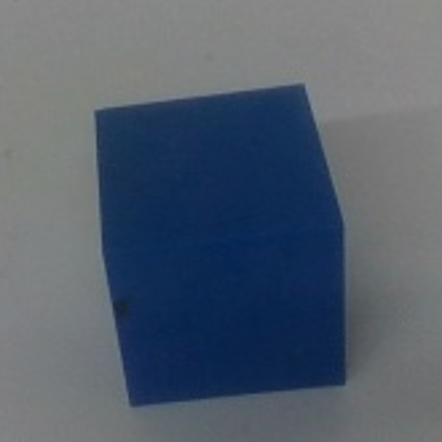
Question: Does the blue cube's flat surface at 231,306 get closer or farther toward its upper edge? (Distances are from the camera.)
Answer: closer

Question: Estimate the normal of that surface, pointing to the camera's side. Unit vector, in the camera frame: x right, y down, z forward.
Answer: x=0.13, y=0.70, z=-0.70

